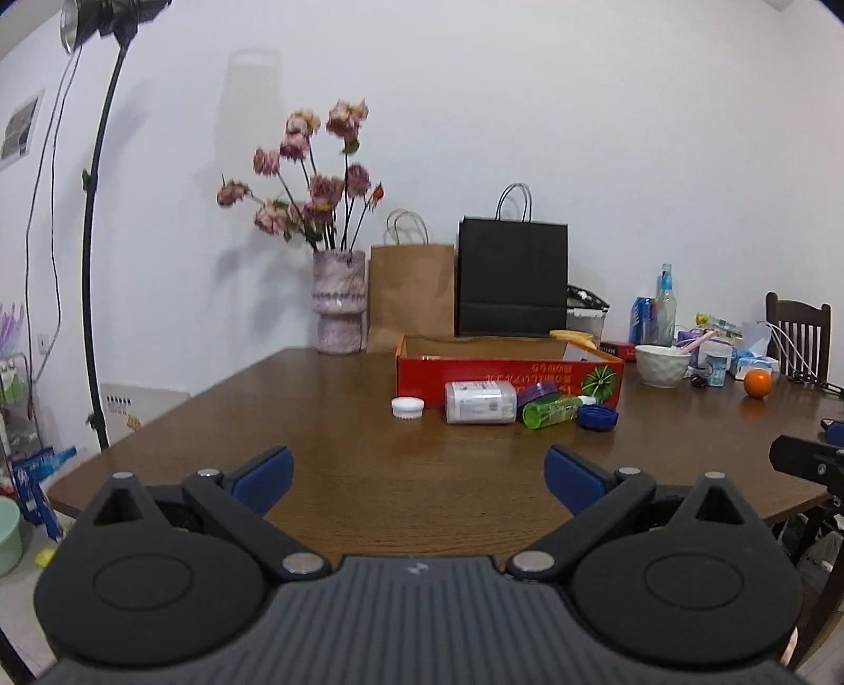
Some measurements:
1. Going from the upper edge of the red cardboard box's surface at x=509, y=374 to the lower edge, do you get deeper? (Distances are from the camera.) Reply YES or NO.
YES
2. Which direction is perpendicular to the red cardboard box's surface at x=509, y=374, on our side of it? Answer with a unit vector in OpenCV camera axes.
x=0.02, y=0.18, z=-0.98
